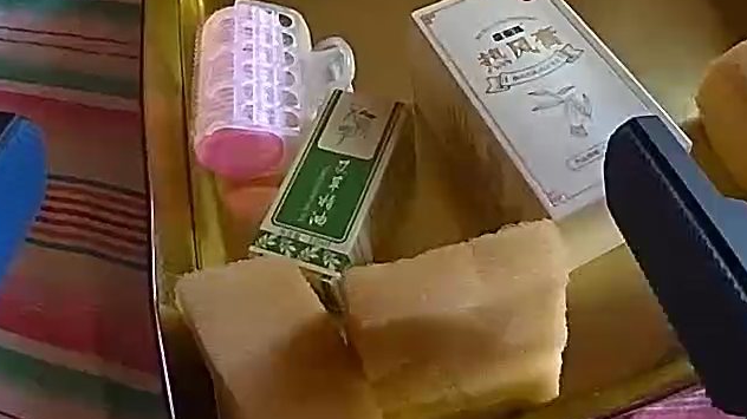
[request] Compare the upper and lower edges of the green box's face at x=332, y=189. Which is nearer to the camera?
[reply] Lower
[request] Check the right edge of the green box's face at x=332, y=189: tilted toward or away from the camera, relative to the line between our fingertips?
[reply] Toward
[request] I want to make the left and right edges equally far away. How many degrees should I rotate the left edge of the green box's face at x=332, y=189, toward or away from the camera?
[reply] Turn it toward the camera by 9 deg
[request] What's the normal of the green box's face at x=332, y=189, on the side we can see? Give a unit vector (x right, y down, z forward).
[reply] x=-0.09, y=-0.48, z=-0.87
